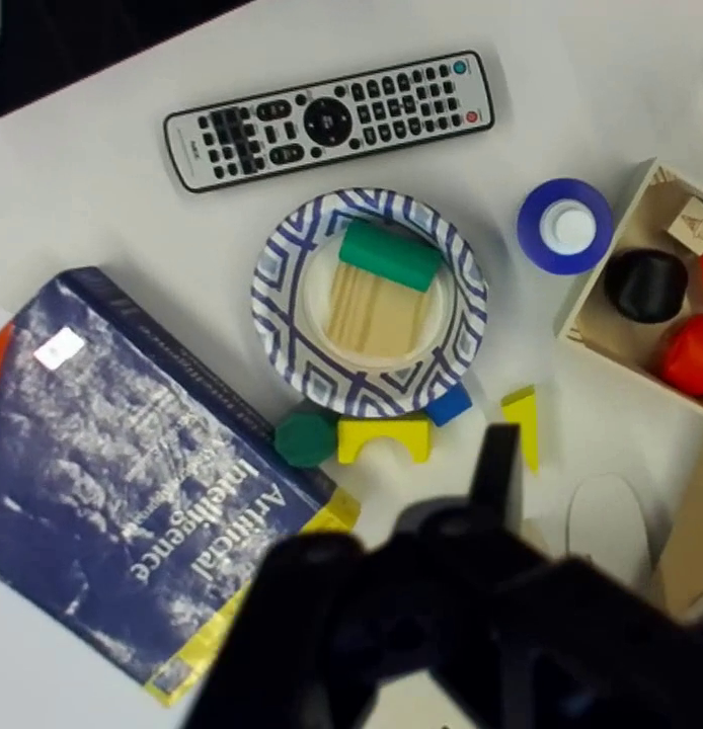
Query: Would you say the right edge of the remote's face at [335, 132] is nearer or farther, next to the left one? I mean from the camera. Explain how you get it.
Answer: Normal (right, down, forward): (-0.16, 0.20, -0.97)
Result: Nearer
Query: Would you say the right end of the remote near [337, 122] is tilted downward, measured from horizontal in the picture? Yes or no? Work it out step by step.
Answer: Ends: right [488, 86]; left [171, 161]
Result: No
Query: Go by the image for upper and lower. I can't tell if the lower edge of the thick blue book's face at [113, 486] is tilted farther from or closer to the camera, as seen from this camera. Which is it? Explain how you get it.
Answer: Normal (right, down, forward): (-0.14, 0.19, -0.97)
Result: Farther
